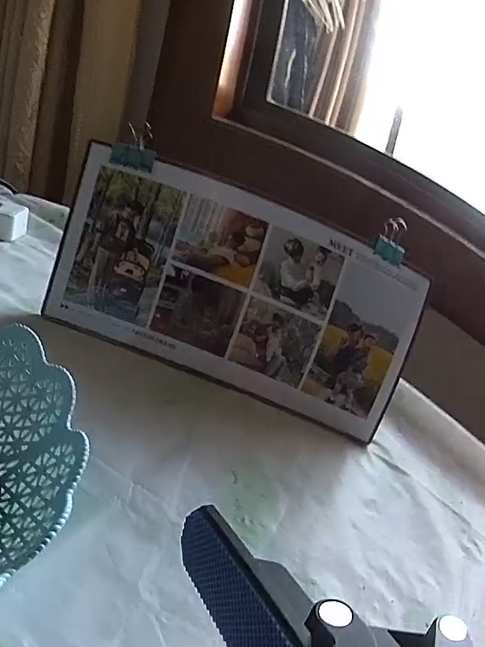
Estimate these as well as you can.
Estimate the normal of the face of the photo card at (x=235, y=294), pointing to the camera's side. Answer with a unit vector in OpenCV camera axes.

[0.13, 0.14, -0.98]

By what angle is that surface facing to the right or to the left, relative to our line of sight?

Right by 7°

